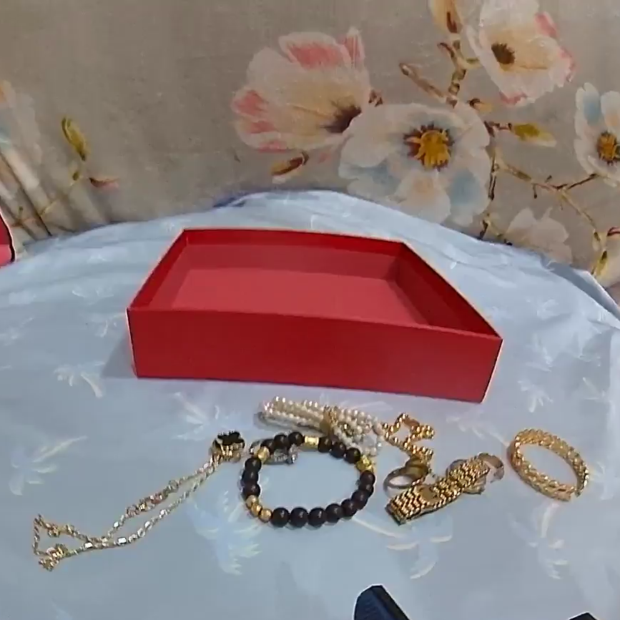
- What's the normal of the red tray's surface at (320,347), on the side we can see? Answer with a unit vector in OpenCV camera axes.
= x=0.10, y=0.36, z=-0.93
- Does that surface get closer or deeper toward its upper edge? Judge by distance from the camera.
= Closer.
